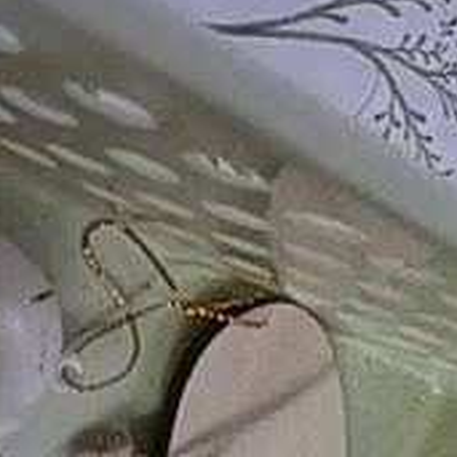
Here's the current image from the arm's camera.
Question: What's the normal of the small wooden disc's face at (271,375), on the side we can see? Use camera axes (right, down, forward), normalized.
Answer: x=0.55, y=0.17, z=-0.82

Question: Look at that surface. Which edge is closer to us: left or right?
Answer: The left edge

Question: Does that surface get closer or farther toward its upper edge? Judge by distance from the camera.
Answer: Closer

